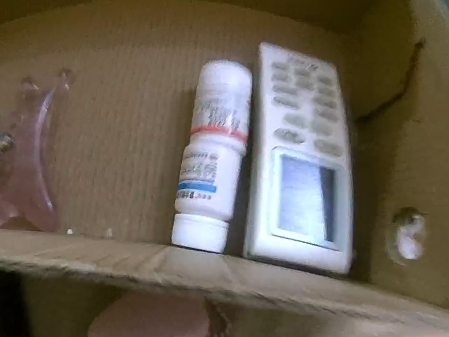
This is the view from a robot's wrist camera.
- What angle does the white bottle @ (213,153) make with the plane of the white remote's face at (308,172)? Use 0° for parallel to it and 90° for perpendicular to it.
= 7°
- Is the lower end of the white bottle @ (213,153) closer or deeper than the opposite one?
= closer
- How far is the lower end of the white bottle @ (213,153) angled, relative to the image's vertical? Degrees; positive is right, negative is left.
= -9
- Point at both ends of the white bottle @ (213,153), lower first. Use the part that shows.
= (197,249) and (227,60)
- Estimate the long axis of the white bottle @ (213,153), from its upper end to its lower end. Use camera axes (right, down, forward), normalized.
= (-0.17, 0.94, -0.30)
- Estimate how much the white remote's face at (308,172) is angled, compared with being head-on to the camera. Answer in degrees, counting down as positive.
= -24
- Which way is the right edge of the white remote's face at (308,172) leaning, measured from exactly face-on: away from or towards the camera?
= away
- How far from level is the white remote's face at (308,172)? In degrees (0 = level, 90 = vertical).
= 11°
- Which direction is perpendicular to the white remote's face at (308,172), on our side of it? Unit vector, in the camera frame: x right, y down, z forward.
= (0.15, -0.39, -0.91)
